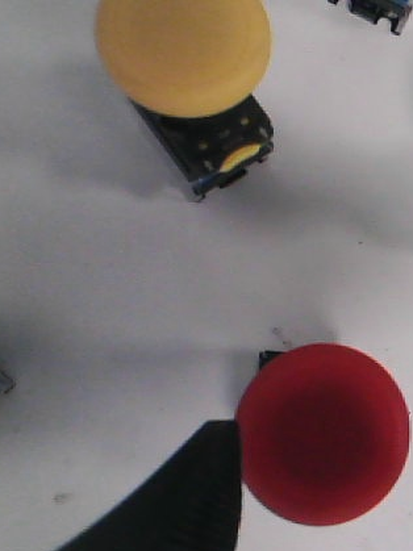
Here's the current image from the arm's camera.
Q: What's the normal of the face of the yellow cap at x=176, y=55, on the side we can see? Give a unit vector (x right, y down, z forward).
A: (-0.13, -0.12, -0.98)
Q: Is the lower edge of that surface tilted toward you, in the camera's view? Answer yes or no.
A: Yes.
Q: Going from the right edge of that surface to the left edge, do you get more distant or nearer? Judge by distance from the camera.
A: More distant.
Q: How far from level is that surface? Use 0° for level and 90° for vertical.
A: 2°.
